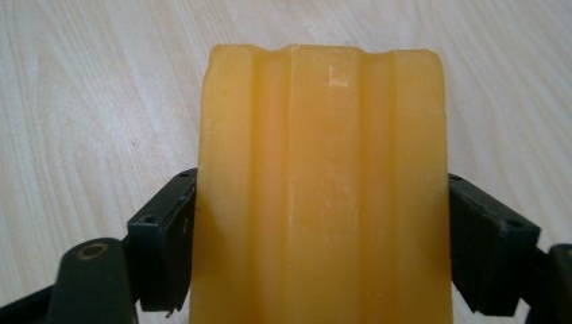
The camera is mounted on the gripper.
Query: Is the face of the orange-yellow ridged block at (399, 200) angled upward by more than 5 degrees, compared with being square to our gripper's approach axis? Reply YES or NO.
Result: YES
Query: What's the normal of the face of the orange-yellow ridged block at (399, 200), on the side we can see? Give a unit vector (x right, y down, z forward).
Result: [-0.01, -0.08, -1.00]
